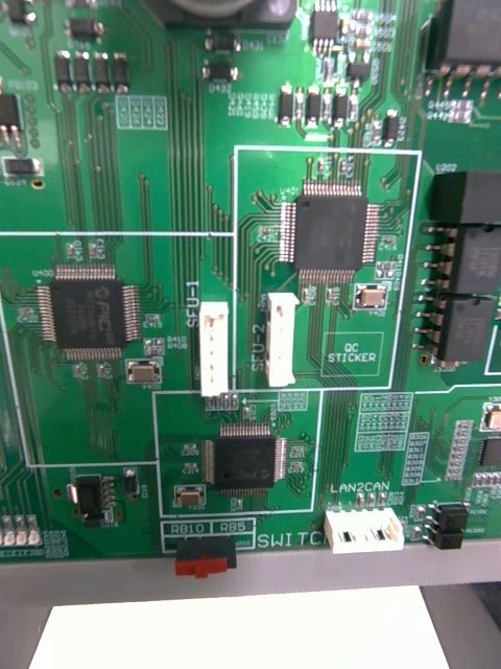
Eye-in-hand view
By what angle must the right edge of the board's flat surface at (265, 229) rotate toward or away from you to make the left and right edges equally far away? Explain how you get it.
Normal (right, down, forward): [0.08, 0.31, -0.95]
Result: Turn it toward me by 7 degrees
